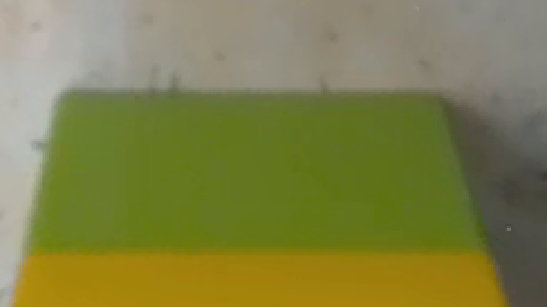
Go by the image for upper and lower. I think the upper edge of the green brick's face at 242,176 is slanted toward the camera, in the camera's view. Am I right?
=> no
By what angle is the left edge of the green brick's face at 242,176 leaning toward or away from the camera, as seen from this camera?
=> 0°
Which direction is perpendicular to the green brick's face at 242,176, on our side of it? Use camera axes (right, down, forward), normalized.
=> x=0.02, y=-0.68, z=-0.74
